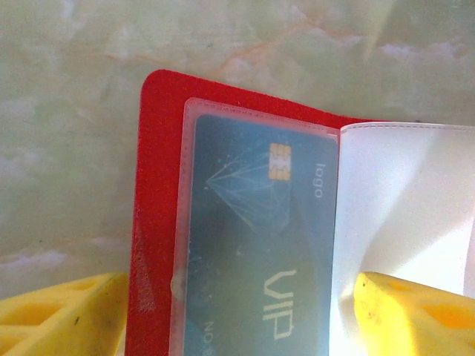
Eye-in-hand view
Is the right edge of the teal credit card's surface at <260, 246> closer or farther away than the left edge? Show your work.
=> Normal (right, down, forward): [0.41, -0.04, -0.91]
Result: farther away
